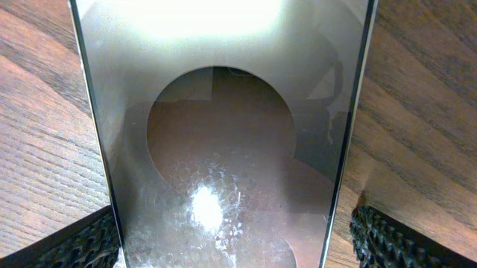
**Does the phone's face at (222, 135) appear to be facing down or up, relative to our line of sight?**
down

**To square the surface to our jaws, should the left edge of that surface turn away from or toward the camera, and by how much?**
0 deg

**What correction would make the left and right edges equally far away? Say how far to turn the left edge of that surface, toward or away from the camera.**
turn it 5 deg toward the camera

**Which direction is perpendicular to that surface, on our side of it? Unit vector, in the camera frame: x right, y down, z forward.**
(-0.02, 0.36, -0.93)

